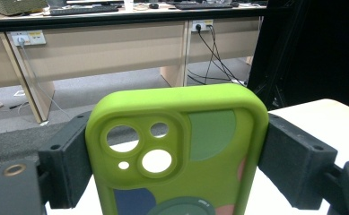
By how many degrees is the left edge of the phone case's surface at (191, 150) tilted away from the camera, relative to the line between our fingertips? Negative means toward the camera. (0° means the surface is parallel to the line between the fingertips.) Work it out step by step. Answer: Normal (right, down, forward): x=0.16, y=0.36, z=-0.92
Line between the fingertips: x=1.00, y=0.00, z=0.08
Result: -5
